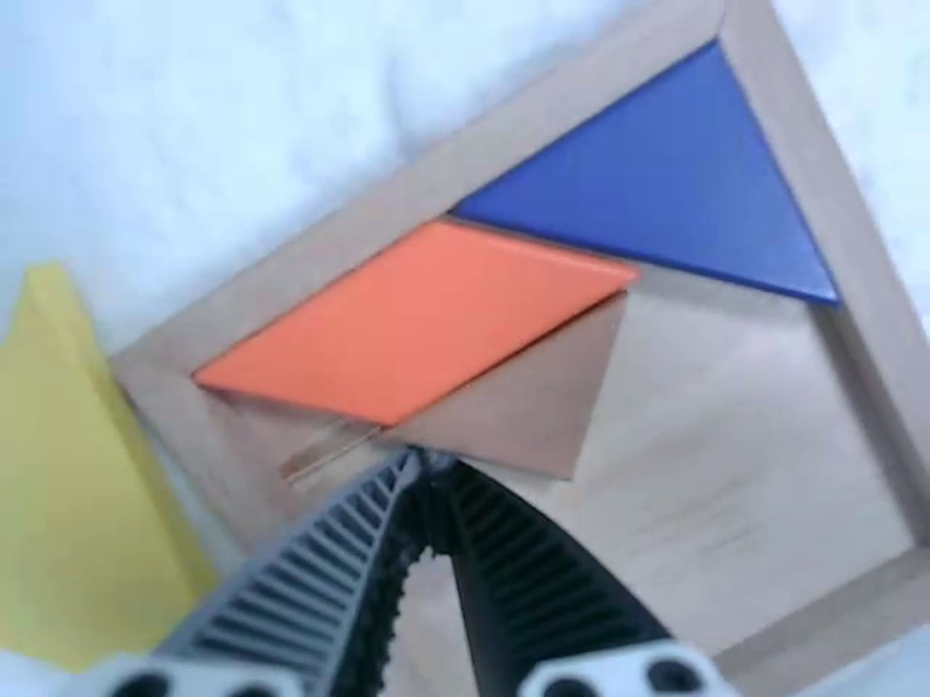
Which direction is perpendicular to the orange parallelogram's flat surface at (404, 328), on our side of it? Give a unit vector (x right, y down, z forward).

[0.03, 0.34, -0.94]

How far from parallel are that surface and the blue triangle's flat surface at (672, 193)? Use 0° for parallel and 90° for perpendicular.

5°

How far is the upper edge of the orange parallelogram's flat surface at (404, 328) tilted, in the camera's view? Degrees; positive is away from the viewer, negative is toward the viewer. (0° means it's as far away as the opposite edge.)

-18

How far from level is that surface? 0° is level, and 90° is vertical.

4°

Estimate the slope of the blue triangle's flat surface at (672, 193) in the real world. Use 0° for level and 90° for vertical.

1°

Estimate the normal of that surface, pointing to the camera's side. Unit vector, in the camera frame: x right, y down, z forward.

[0.02, 0.25, -0.97]

